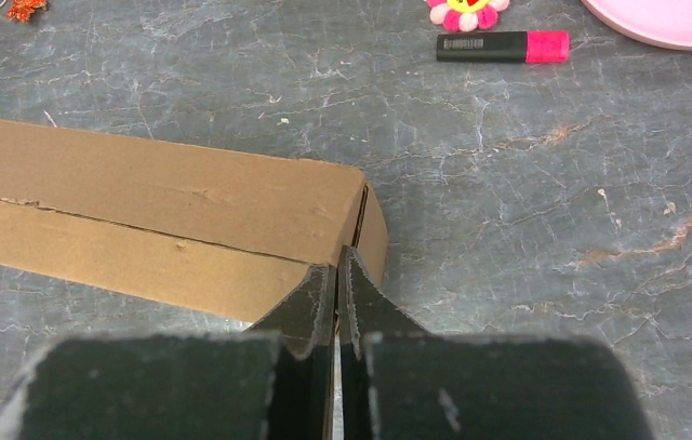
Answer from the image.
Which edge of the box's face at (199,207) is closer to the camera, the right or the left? the right edge
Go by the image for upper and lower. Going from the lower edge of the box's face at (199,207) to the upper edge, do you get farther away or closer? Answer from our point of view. farther away
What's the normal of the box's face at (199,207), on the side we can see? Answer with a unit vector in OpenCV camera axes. x=-0.07, y=-0.65, z=-0.76
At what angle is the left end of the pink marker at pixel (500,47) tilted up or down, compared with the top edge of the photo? 2 degrees down
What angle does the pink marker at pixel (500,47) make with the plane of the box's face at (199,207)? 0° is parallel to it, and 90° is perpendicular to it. 4 degrees
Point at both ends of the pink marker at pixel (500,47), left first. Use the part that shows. (436,49) and (569,45)
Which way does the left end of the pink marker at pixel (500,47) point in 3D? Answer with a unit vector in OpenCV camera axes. x=-0.97, y=-0.05, z=0.22
